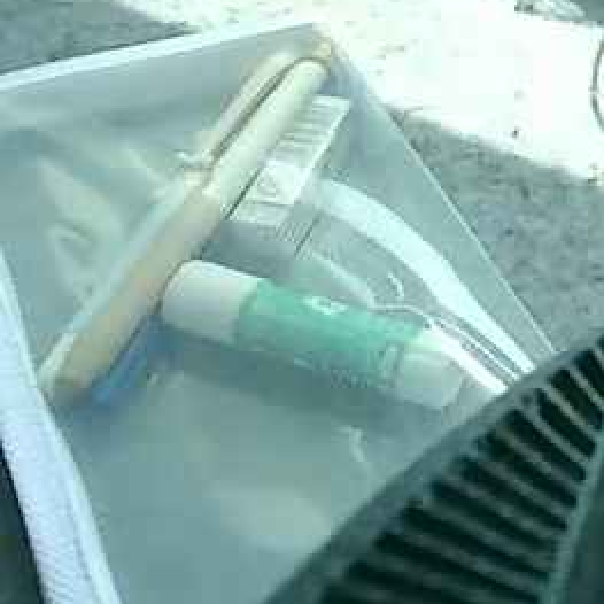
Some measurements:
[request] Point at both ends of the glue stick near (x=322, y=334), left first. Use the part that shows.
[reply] (x=167, y=289) and (x=465, y=375)
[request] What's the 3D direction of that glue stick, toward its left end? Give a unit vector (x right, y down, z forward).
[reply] x=-0.90, y=-0.31, z=0.31
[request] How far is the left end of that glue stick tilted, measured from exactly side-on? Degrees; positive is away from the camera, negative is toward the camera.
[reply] 17
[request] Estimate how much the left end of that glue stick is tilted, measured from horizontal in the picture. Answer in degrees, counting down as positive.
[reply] -16
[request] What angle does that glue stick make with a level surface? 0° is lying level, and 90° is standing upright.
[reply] 0 degrees
